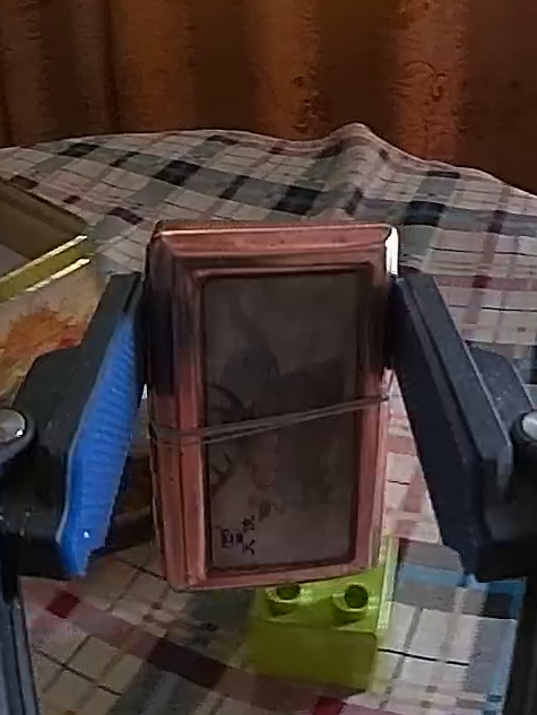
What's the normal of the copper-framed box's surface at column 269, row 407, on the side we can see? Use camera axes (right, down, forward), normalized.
[0.11, 0.33, -0.94]
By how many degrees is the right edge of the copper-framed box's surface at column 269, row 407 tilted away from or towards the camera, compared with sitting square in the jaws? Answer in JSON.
{"direction": "away", "degrees": 6}
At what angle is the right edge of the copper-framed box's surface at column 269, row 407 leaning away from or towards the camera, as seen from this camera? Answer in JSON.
{"direction": "away", "degrees": 7}
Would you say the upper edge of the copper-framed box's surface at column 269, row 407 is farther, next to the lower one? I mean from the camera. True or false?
false
